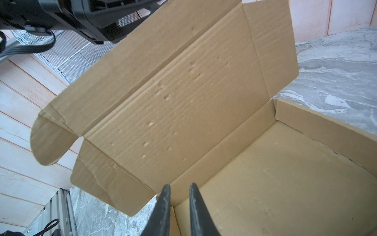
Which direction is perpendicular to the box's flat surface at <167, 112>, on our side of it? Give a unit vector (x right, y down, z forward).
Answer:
x=0.44, y=0.47, z=-0.77
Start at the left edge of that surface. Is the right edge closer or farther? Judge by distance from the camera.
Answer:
farther
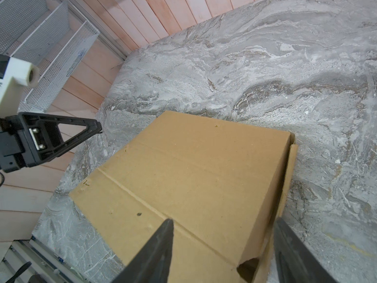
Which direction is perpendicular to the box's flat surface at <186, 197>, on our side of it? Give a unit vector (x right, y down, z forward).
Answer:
x=-0.36, y=-0.72, z=-0.60
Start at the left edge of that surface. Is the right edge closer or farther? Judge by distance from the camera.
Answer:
closer
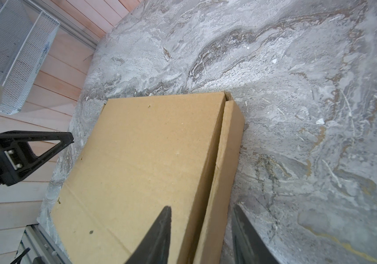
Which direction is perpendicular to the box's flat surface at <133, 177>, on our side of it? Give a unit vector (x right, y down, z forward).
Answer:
x=-0.58, y=-0.35, z=-0.73
